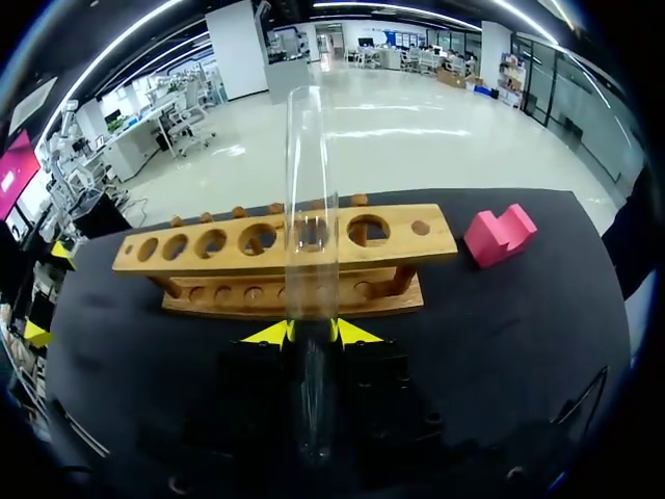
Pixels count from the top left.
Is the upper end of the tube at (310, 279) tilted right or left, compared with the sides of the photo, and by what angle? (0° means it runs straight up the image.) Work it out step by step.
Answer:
Ends: upper (308, 86); lower (317, 467)
Result: Left by 1 degree
